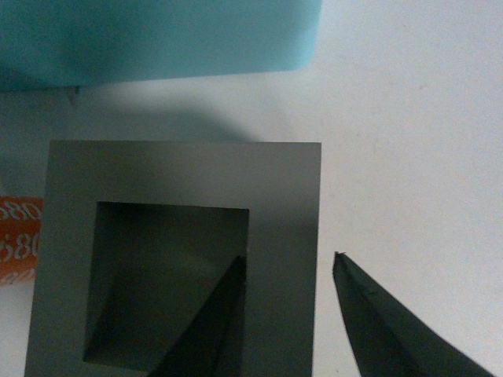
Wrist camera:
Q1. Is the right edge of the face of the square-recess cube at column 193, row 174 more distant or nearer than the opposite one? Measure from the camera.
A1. Nearer

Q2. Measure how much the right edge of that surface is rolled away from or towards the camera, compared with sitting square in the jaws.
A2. 8° towards the camera

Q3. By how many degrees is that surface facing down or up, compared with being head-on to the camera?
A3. 8° up

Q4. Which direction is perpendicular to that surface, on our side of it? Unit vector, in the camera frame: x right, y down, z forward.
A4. [-0.14, -0.09, -0.99]

